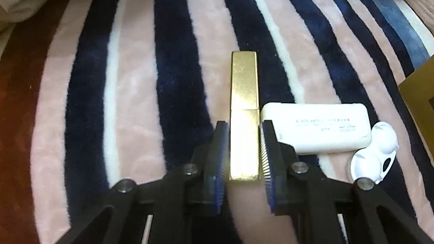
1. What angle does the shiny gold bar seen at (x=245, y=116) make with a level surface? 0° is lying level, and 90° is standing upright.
2 deg
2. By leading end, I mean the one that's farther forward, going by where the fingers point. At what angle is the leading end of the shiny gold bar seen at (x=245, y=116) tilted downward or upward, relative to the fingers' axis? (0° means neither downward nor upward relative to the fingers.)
up by 43 deg
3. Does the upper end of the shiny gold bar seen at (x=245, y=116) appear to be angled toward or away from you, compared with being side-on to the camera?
away
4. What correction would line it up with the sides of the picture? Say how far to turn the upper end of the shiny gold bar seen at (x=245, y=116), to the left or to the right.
0 deg
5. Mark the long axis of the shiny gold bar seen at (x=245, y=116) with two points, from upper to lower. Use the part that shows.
(x=245, y=51) and (x=245, y=181)
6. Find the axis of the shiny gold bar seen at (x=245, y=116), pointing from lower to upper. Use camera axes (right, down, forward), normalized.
[0.05, -0.95, 0.30]
